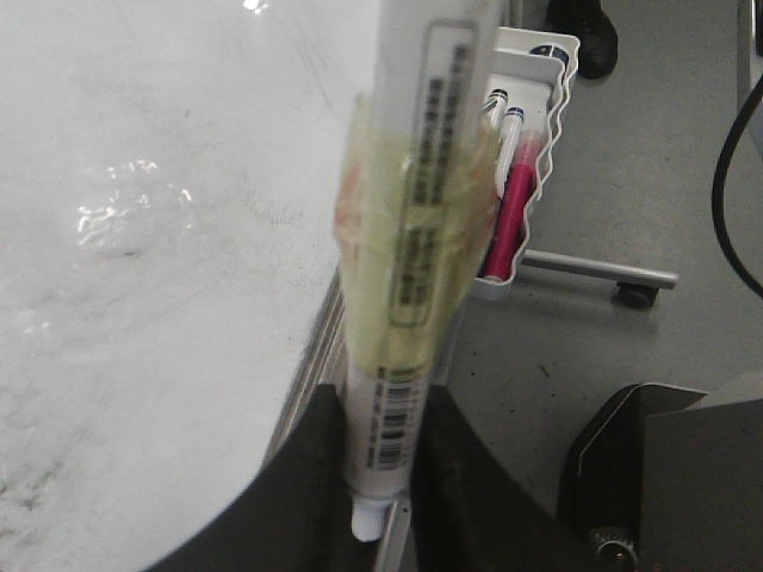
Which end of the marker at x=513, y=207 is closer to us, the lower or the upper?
lower

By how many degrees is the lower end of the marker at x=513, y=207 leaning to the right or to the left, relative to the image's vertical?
left by 15°

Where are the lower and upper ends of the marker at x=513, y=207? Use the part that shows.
x=494, y=281 and x=534, y=130

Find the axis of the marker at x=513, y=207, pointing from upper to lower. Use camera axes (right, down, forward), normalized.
[-0.31, 0.86, -0.41]

